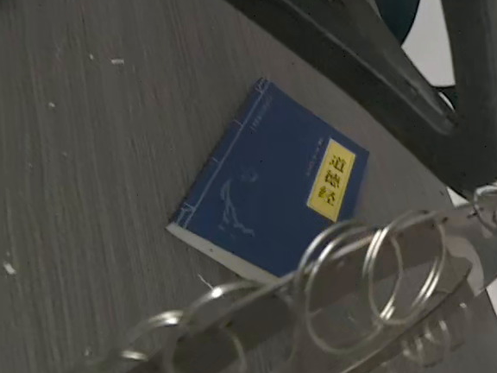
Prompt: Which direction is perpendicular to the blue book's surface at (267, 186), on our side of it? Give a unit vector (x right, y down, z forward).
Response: x=0.48, y=-0.53, z=-0.70

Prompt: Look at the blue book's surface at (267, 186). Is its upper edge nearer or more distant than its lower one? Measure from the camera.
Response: more distant

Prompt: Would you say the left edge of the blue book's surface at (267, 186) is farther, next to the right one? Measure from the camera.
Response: no

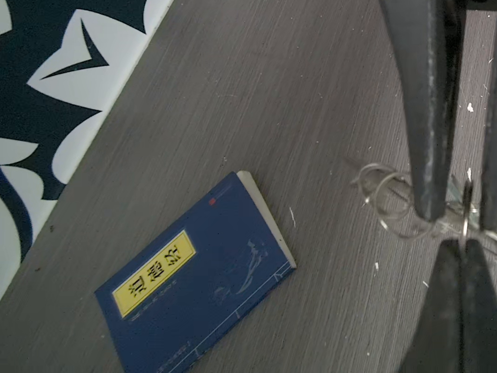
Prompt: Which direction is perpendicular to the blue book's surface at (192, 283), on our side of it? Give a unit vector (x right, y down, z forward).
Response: x=-0.61, y=-0.05, z=-0.79

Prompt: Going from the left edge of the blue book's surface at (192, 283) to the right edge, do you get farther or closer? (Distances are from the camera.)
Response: closer

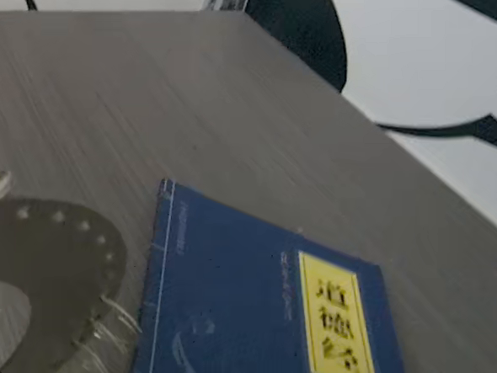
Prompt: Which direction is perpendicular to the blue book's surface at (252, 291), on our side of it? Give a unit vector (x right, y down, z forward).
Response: x=0.30, y=-0.73, z=-0.61

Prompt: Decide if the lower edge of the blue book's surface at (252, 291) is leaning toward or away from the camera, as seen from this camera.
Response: toward

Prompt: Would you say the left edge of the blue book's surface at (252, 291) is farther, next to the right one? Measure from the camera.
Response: no

